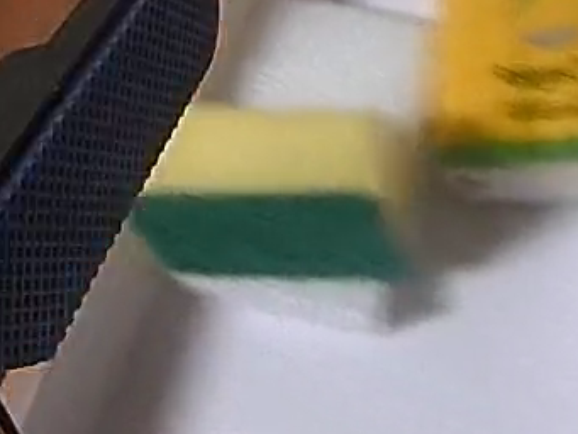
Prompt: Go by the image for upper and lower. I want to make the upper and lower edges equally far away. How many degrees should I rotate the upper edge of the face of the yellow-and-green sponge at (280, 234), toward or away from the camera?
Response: Turn it 59° away from the camera

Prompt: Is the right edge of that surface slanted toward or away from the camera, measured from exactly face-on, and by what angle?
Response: 7° toward

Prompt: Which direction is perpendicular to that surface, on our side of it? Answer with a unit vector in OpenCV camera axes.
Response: x=-0.06, y=0.84, z=-0.53

